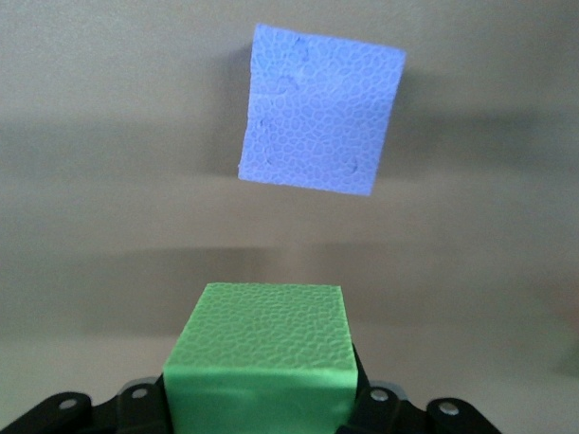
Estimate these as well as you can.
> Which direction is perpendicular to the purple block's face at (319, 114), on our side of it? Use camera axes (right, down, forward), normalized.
[0.04, 0.37, -0.93]
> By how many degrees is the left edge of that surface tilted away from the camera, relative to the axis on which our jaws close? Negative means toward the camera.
-2
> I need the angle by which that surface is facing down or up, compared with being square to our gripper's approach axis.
19 degrees down
